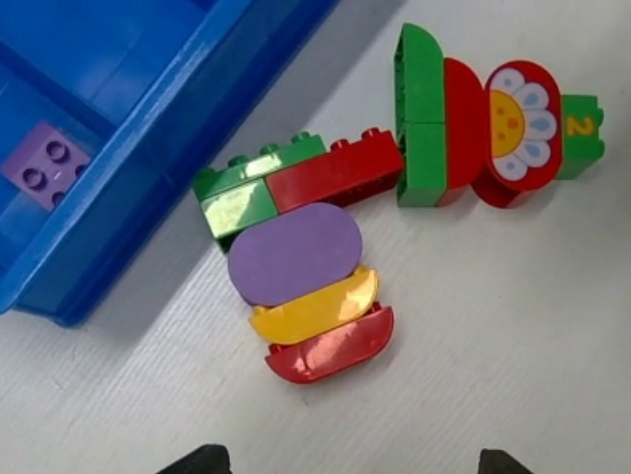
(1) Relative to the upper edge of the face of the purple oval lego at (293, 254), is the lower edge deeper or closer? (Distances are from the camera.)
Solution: closer
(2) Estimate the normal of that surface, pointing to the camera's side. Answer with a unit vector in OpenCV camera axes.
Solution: [0.01, -0.24, -0.97]
